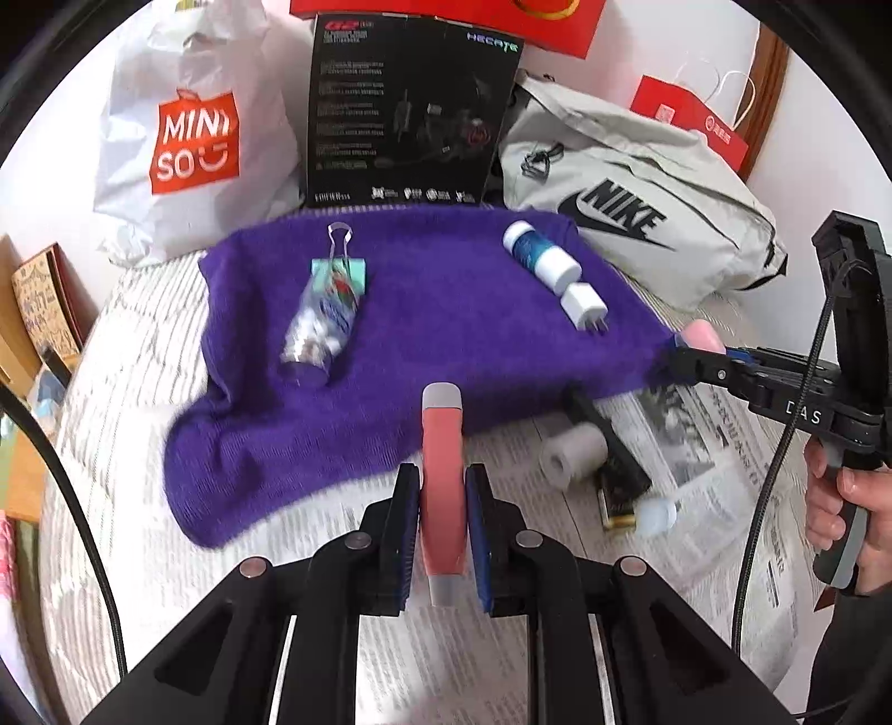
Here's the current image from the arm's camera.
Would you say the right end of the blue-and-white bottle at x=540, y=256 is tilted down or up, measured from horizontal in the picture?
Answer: down
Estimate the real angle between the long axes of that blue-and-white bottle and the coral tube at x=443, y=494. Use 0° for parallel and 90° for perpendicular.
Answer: 33°
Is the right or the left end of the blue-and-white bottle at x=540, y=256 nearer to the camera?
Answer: the right end
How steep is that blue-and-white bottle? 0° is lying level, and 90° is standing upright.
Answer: 0°
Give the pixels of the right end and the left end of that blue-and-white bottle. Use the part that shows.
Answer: x=574, y=284 and x=506, y=230
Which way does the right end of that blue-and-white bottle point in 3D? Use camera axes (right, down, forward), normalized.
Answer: [0.54, 0.69, -0.48]
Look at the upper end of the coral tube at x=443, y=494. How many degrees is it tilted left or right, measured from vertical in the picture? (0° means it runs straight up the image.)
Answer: 0°
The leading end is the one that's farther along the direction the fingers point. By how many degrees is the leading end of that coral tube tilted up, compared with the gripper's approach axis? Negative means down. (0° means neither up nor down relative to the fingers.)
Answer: 45
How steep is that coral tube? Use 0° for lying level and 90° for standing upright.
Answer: 7°
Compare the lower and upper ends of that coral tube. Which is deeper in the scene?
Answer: the upper end
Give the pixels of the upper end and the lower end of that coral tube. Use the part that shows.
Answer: x=442, y=382 and x=442, y=605
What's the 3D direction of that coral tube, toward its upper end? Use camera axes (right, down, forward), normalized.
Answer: [-0.01, -0.84, 0.55]
